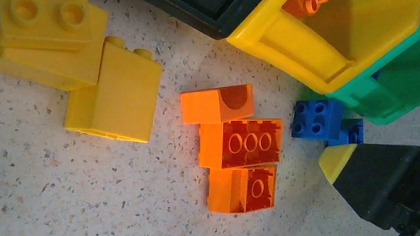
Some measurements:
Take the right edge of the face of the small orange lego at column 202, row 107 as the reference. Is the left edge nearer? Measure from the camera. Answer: nope
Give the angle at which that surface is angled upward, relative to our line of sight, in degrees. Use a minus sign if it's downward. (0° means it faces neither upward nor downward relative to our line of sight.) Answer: -7
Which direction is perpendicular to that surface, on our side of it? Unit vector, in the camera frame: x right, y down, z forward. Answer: [-0.69, 0.11, -0.72]
